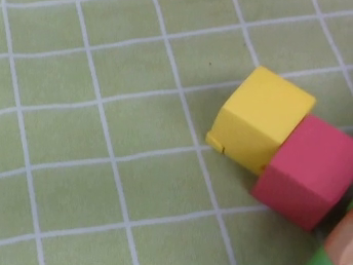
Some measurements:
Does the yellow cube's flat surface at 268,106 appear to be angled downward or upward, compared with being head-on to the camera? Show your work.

Normal (right, down, forward): x=0.13, y=-0.51, z=-0.85
Result: upward

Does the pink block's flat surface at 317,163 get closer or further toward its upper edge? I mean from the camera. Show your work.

Normal (right, down, forward): x=0.10, y=-0.52, z=-0.85
Result: further

